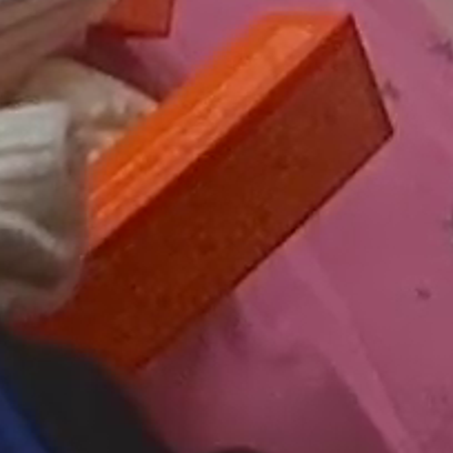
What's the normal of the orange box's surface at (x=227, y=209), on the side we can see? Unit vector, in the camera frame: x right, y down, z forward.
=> [0.63, 0.25, -0.73]
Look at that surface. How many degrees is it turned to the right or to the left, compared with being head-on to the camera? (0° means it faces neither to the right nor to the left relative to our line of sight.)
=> right by 41 deg
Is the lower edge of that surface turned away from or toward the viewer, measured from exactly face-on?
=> away
